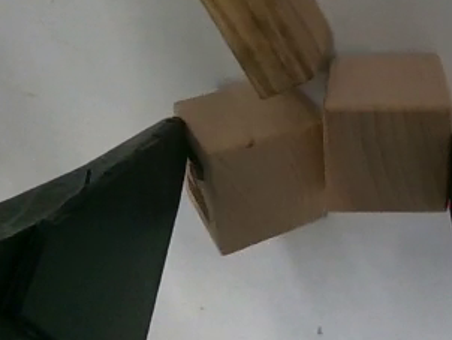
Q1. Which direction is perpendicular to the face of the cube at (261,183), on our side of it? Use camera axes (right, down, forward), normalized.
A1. [0.15, 0.53, -0.83]

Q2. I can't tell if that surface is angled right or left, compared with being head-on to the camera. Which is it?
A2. right

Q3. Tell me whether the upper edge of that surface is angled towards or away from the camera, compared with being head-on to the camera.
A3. towards the camera

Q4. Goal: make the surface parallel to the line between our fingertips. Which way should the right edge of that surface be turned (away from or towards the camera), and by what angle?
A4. turn it 18° towards the camera

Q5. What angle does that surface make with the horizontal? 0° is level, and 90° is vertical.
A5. 25°

